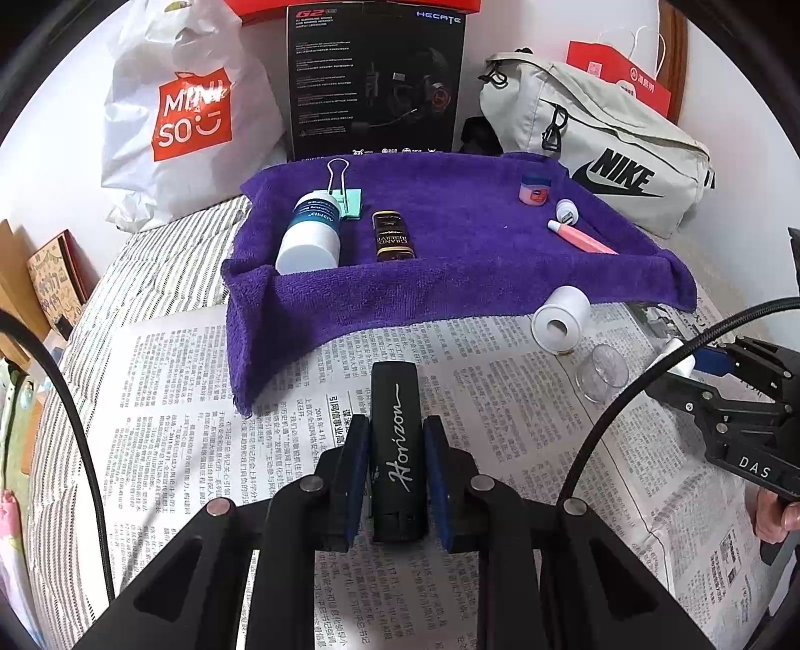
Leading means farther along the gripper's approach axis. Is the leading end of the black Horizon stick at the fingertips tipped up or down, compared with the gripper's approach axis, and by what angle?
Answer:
Up by 36°
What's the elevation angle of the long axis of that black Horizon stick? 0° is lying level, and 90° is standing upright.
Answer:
1°
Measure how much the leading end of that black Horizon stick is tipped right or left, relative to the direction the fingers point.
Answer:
Left by 4°
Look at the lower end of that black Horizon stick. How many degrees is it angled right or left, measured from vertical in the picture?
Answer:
Right by 4°
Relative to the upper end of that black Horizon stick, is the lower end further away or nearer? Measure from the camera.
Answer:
Nearer
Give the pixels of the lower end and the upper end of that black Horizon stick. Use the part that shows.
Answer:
x=404, y=543 and x=392, y=361
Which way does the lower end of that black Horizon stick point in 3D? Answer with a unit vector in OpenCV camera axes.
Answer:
x=0.06, y=0.73, z=-0.68
